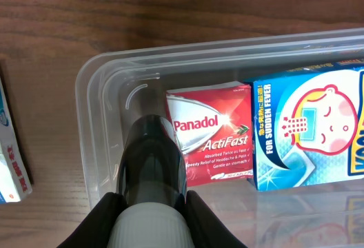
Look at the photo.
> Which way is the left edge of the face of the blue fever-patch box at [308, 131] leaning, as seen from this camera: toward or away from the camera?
Toward
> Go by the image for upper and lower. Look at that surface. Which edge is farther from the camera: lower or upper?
Lower
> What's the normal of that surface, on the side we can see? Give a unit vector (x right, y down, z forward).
[0.16, 0.11, -0.98]
